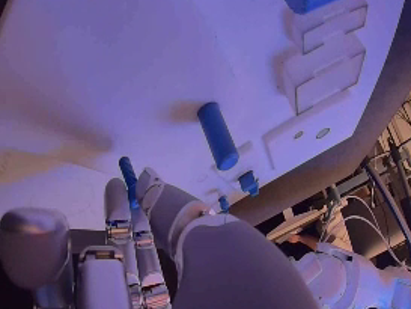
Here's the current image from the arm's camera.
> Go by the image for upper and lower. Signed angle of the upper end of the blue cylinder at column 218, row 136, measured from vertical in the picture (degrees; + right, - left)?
-21
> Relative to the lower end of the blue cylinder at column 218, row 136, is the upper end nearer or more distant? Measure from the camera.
More distant
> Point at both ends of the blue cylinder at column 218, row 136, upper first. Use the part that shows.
column 206, row 104 and column 230, row 168
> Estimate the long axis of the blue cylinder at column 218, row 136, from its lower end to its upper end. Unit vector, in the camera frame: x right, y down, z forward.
x=-0.32, y=-0.77, z=0.55
